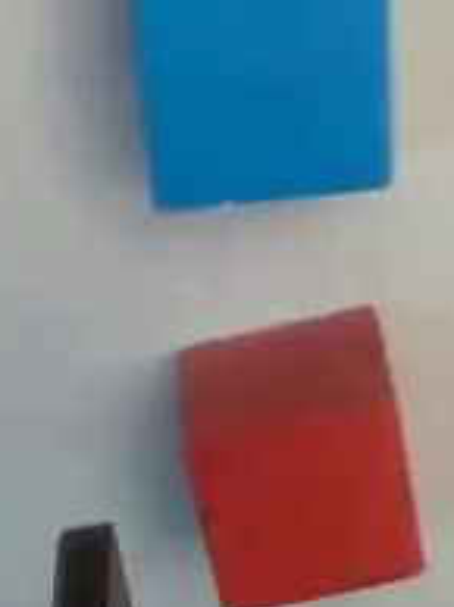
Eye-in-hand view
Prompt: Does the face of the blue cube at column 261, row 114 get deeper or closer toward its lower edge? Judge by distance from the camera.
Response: Deeper.

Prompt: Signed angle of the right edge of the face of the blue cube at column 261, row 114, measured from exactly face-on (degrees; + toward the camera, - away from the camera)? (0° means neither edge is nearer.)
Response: -2

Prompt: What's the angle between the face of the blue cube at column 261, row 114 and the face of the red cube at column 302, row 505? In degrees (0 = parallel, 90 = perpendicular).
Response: 1 degree.

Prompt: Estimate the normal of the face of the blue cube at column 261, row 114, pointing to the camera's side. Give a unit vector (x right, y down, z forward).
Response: x=0.02, y=0.43, z=-0.90

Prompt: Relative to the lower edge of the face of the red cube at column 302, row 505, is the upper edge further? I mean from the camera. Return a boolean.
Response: False

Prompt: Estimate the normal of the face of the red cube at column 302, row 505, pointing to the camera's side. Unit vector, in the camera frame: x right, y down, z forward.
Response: x=0.04, y=0.43, z=-0.90

